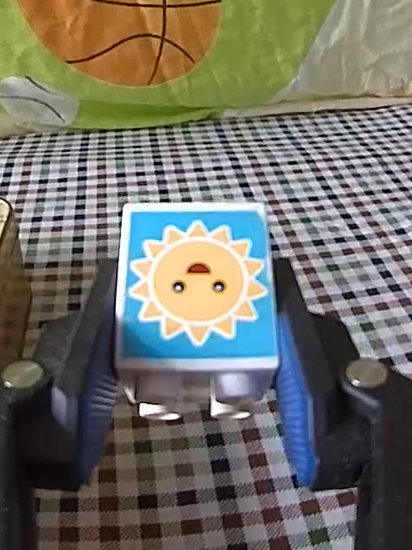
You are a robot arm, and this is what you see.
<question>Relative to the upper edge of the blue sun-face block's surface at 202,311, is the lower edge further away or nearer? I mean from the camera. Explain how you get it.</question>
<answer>Normal (right, down, forward): x=0.03, y=-0.42, z=-0.91
Result: Nearer.</answer>
